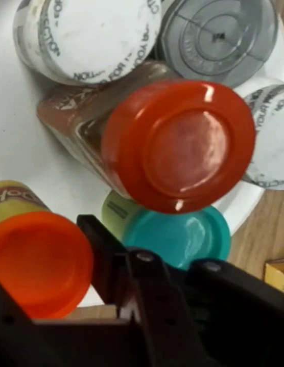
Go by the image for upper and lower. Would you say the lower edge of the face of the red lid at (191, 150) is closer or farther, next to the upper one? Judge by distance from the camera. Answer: farther
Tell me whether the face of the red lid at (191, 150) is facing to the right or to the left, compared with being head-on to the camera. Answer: right
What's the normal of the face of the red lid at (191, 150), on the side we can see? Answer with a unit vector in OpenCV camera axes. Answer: (0.43, 0.29, -0.86)
